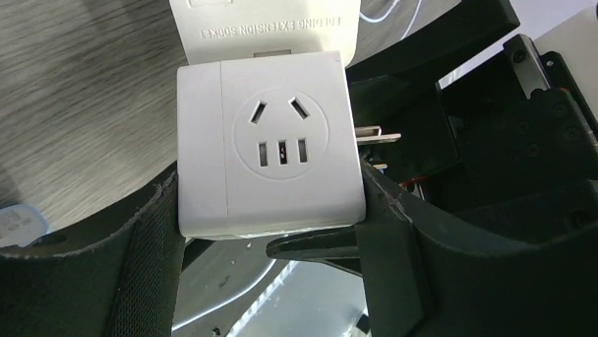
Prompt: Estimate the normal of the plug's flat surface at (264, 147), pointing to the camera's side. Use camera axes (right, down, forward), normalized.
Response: x=0.00, y=-0.19, z=-0.98

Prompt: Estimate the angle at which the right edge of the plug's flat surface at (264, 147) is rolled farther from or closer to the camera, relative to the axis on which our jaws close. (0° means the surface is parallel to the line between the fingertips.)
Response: 3° closer to the camera

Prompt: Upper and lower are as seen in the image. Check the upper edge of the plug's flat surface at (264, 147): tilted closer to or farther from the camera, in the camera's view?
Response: farther from the camera

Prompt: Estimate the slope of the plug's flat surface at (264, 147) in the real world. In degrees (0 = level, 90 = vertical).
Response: 68°

